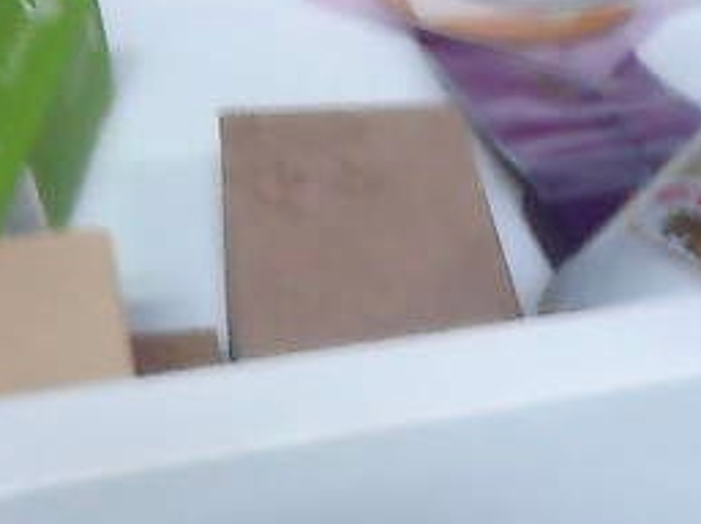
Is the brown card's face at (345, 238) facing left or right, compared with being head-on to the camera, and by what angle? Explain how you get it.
Normal (right, down, forward): x=0.01, y=-0.75, z=-0.66
Result: right by 1 degree
